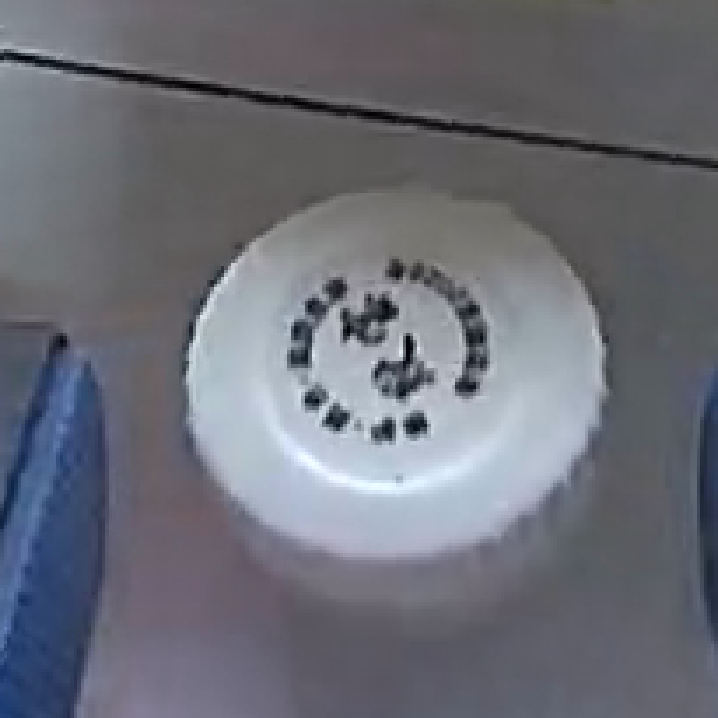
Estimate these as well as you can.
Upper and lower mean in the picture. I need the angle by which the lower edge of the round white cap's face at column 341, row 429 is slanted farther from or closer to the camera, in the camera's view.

closer by 24°

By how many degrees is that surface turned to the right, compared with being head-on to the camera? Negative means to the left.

-7

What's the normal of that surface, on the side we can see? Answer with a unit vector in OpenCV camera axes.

[-0.10, -0.43, -0.90]

